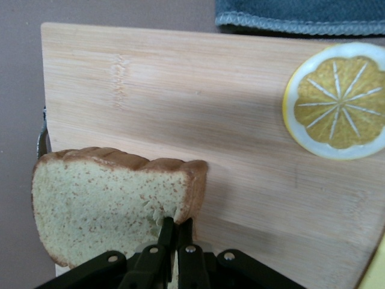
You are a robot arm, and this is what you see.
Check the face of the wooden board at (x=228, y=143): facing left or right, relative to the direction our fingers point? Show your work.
Normal (right, down, forward): x=-0.32, y=0.22, z=-0.92
Fingers: x=0.00, y=-0.11, z=0.99
Result: left
